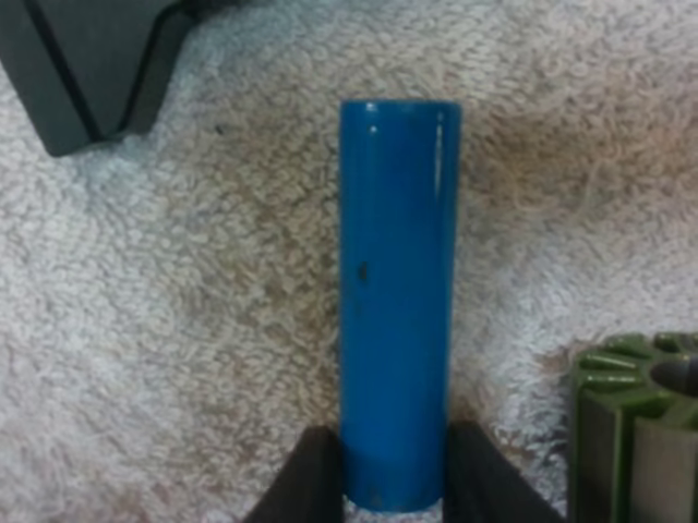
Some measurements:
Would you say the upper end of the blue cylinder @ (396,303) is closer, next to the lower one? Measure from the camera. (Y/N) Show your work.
Ends: upper (404,101); lower (389,511)
Axis, lower to upper (right, down, forward): x=0.02, y=-0.97, z=-0.24
Result: Y
